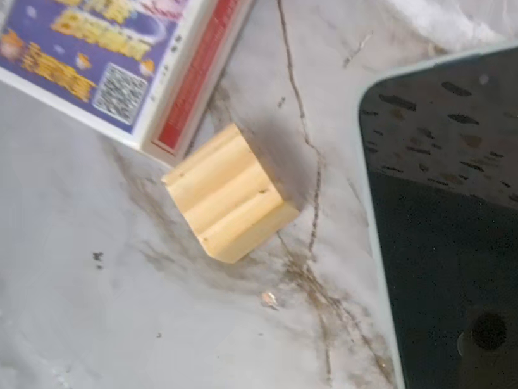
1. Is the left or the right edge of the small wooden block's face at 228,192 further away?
Left.
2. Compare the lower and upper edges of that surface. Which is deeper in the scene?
Upper.
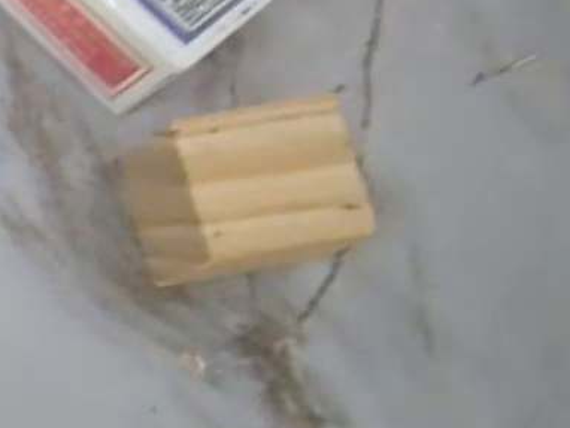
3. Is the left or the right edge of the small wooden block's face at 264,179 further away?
Right.
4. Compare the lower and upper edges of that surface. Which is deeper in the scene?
Upper.
